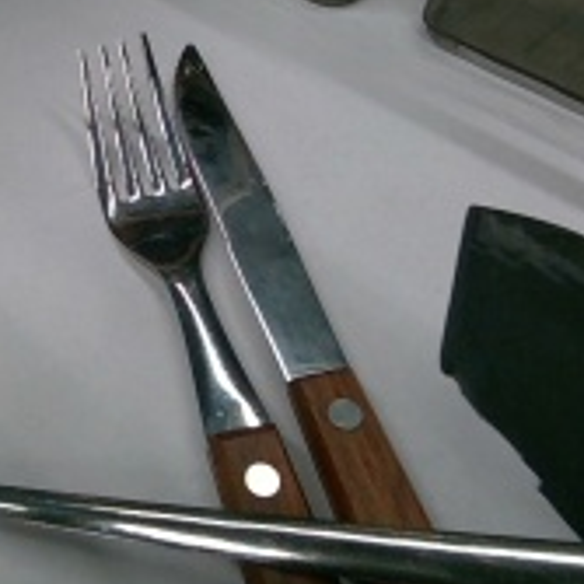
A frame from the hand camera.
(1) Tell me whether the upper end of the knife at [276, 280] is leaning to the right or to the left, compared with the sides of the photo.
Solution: left
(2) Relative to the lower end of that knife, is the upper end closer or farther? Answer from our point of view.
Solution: farther
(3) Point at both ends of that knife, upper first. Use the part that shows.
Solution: [174, 54] and [392, 540]
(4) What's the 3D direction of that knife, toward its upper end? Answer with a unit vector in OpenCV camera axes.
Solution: x=-0.33, y=-0.77, z=0.54
